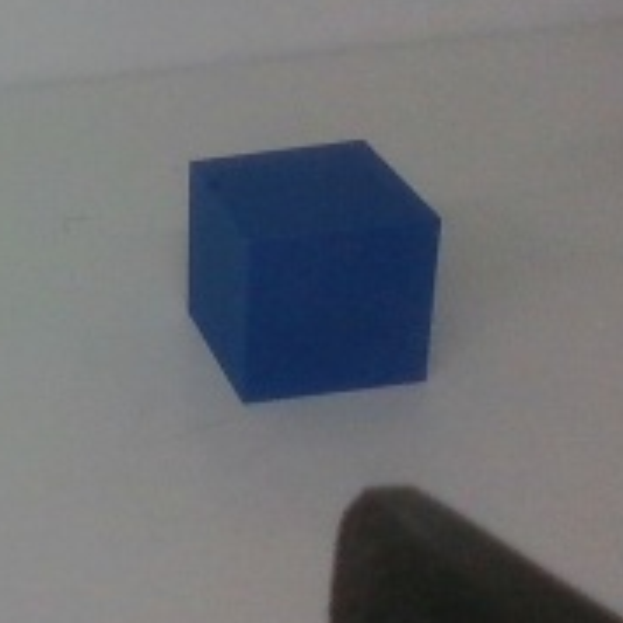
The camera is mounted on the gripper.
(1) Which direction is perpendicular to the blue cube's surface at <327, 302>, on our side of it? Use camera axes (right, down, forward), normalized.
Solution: [0.34, 0.51, -0.79]
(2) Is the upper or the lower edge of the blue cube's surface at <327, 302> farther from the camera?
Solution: lower
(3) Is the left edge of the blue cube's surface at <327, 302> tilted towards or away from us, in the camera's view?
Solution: towards
